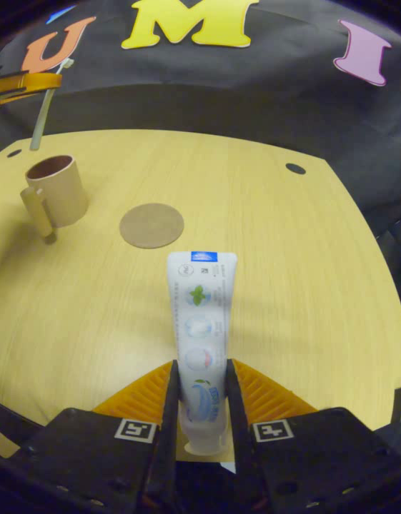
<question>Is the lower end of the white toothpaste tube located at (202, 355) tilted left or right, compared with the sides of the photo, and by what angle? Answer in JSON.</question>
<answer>{"direction": "right", "degrees": 2}</answer>
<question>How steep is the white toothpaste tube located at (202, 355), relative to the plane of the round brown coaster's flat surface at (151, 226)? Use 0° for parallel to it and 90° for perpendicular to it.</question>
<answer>29 degrees</answer>
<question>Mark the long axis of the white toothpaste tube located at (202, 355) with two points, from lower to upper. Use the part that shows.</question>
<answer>(206, 455) and (199, 251)</answer>
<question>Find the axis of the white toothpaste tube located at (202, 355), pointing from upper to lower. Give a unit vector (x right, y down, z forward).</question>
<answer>(0.02, 1.00, -0.08)</answer>
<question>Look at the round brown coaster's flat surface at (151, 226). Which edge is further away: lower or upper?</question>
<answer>Upper</answer>
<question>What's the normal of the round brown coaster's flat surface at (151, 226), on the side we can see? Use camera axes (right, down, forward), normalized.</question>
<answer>(0.10, -0.56, -0.82)</answer>
